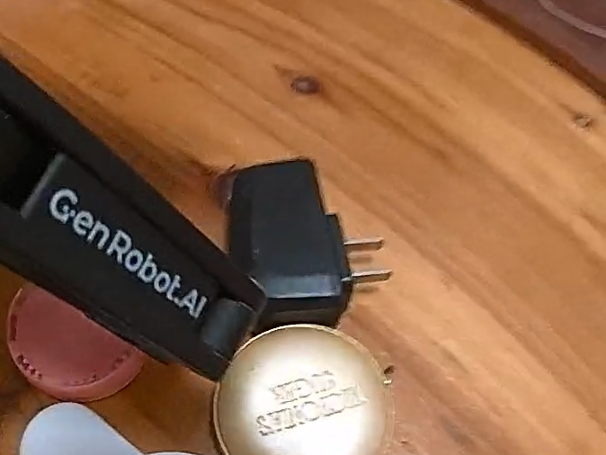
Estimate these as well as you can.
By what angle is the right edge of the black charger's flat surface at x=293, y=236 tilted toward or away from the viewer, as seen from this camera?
Away from the viewer by 5 degrees.
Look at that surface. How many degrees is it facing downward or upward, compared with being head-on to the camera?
Upward by 34 degrees.
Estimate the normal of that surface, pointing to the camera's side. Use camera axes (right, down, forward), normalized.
x=0.09, y=-0.57, z=-0.82
